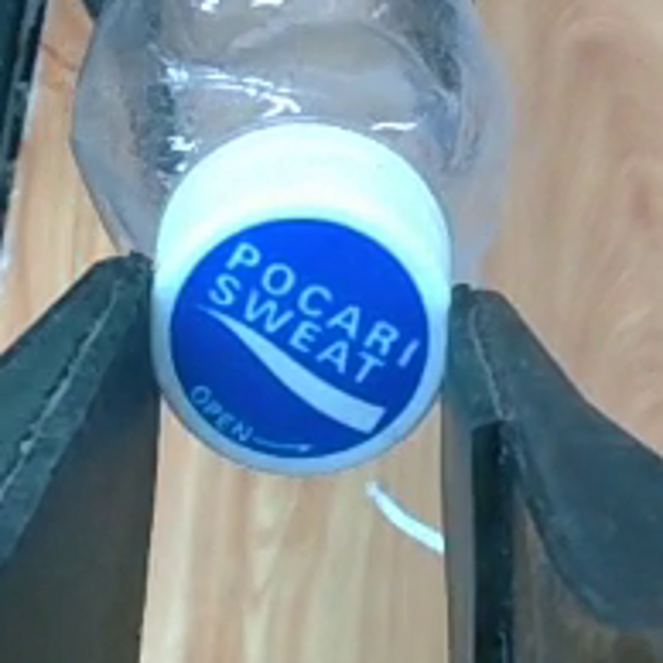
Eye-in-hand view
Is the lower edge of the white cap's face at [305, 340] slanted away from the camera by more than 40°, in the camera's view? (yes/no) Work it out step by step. Normal (right, down, forward): x=-0.01, y=0.33, z=-0.95
Result: no
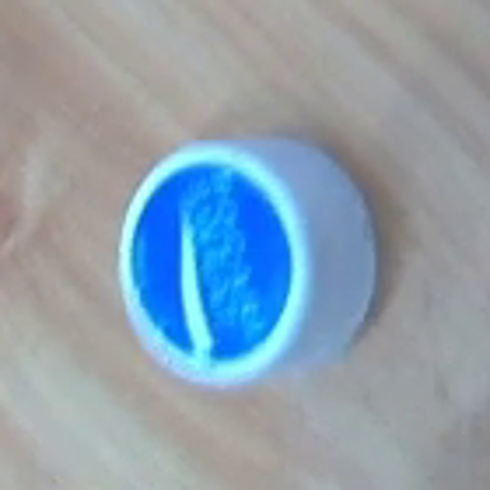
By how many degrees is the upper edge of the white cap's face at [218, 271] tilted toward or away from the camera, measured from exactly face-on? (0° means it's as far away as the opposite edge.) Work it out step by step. Normal (right, down, forward): x=-0.56, y=0.05, z=-0.83
Result: toward the camera by 4°
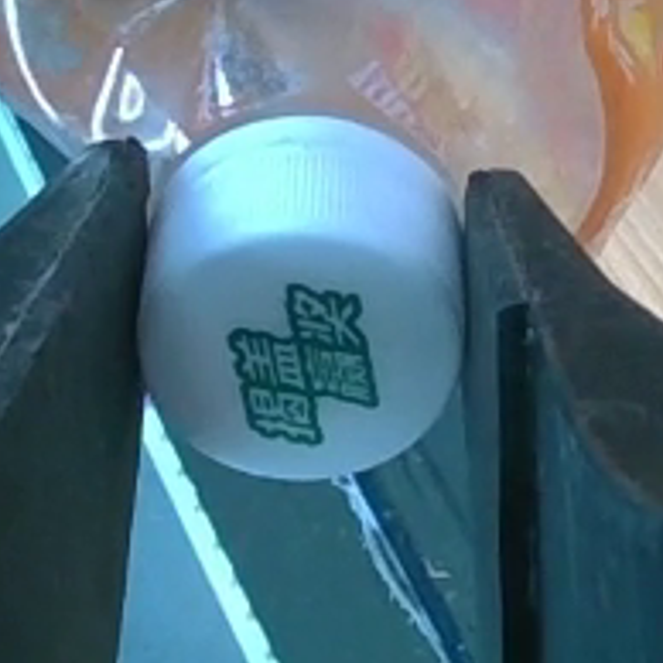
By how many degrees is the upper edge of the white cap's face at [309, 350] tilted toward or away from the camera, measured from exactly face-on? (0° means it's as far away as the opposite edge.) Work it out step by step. Normal (right, down, forward): x=-0.05, y=0.52, z=-0.86
Result: toward the camera by 32°
